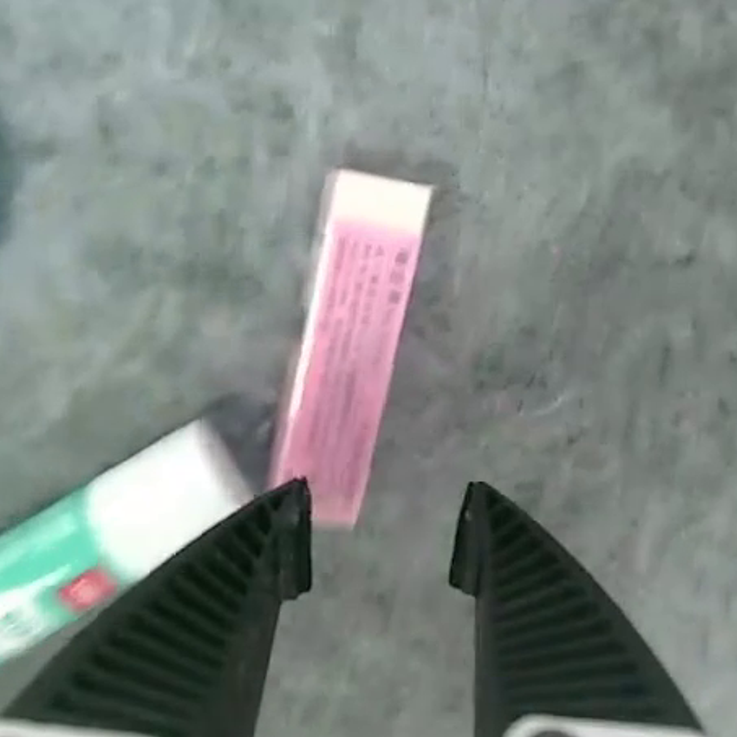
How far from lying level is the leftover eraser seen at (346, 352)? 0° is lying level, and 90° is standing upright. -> 1°
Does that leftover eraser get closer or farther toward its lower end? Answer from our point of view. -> farther
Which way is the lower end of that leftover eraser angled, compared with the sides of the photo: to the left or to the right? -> to the left
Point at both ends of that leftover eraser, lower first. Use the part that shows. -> (306, 524) and (386, 177)
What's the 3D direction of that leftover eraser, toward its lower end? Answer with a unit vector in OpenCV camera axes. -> (-0.23, 0.96, 0.17)
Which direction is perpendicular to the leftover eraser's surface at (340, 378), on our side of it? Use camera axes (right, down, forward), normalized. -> (0.08, 0.20, -0.98)
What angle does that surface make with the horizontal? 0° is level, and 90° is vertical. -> 5°
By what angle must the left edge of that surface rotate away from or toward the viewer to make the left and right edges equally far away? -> turn it 2° away from the viewer
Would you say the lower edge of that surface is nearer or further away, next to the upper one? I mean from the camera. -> further away
